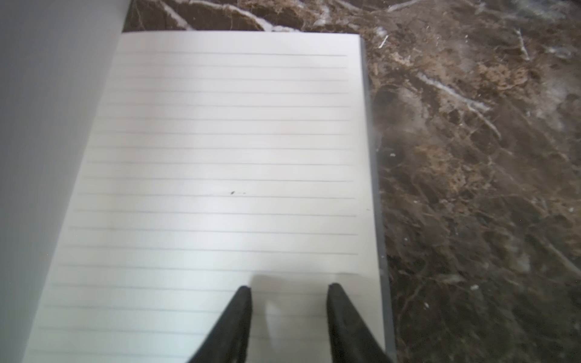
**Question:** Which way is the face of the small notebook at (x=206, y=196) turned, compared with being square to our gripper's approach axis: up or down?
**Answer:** up

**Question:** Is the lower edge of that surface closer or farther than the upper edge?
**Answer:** closer

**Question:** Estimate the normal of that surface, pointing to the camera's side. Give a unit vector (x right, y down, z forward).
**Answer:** x=-0.02, y=-0.25, z=-0.97

